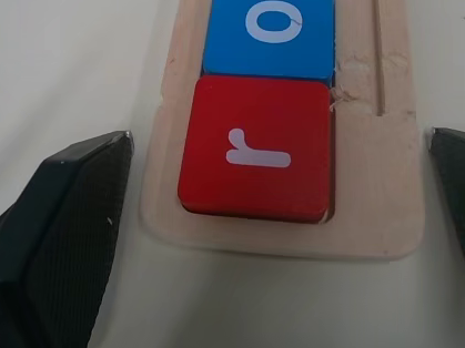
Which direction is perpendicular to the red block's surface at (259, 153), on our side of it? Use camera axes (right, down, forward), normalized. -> [-0.10, -0.30, -0.95]
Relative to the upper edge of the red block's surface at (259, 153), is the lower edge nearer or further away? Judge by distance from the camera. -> Nearer.
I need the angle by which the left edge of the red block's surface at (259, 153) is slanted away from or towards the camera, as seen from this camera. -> 3° away.
